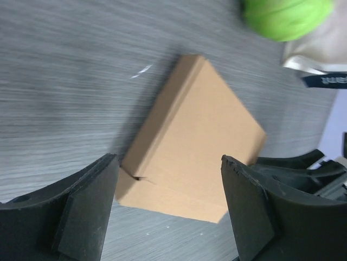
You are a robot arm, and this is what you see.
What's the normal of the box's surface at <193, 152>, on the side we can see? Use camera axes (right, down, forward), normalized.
(0.63, 0.29, -0.72)
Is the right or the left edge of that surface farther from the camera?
Right
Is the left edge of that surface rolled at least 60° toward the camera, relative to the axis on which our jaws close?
Nope
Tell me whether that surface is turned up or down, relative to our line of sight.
Down
